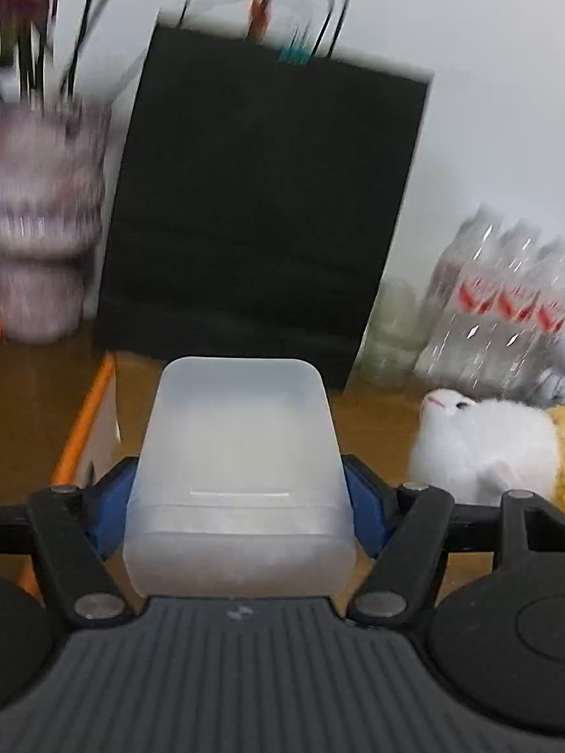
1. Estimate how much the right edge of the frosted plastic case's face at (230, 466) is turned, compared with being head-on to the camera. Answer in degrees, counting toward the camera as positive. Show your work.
Normal (right, down, forward): [0.08, -0.80, -0.59]
Result: -1
